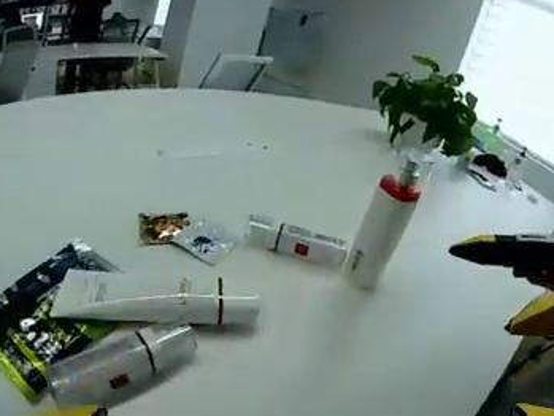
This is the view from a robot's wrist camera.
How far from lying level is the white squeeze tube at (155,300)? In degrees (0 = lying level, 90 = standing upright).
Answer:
4°
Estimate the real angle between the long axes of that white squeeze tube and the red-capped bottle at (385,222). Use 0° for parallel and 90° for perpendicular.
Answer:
85°
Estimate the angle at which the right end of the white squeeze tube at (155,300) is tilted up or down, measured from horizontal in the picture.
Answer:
down by 5°
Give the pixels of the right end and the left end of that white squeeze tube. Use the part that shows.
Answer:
(260,306) and (52,289)
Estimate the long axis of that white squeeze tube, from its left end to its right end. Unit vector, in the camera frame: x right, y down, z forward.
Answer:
[0.98, 0.10, 0.15]
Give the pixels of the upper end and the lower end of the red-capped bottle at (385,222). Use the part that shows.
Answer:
(413,157) and (355,286)
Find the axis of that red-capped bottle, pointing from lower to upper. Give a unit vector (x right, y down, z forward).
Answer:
[0.25, -0.88, -0.41]
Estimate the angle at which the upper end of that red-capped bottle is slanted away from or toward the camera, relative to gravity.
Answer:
away from the camera by 4°
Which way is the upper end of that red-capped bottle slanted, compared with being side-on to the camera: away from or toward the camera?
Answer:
toward the camera
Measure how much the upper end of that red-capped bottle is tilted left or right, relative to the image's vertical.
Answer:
right by 24°
